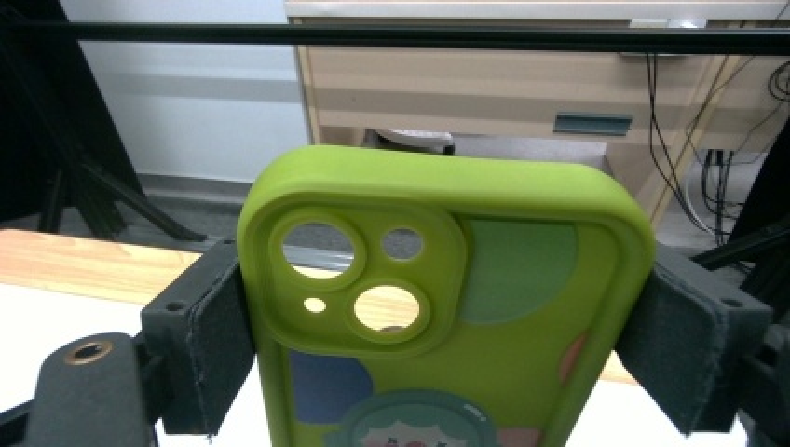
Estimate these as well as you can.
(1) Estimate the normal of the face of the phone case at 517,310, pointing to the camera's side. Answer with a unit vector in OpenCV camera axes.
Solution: [-0.02, 0.45, -0.89]
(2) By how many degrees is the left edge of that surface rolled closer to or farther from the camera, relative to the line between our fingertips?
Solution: 2 degrees farther
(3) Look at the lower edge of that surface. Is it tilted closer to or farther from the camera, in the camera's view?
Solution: farther
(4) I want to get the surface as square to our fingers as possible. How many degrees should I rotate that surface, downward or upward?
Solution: turn it 9 degrees up
